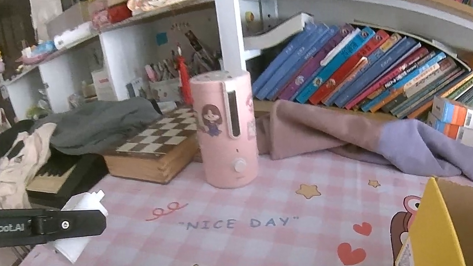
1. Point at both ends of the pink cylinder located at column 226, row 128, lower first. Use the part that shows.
column 235, row 187 and column 218, row 70
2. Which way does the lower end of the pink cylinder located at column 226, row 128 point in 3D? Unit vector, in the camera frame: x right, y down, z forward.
(0.12, 0.91, 0.40)
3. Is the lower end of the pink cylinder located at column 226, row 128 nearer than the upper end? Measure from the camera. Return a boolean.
False
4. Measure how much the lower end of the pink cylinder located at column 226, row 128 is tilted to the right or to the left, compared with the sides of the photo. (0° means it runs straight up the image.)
Right by 9 degrees
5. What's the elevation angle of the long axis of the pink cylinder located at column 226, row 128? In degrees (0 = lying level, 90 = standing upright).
89 degrees
